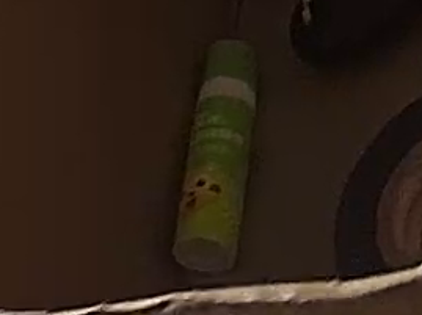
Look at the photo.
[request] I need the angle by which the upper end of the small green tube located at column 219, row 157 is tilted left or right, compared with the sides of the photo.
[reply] right by 8°
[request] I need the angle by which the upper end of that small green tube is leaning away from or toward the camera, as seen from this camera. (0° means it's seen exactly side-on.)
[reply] away from the camera by 36°
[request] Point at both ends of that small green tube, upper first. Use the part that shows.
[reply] column 235, row 39 and column 200, row 275
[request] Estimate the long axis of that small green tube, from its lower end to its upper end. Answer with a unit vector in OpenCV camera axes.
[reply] [0.13, -0.80, 0.59]
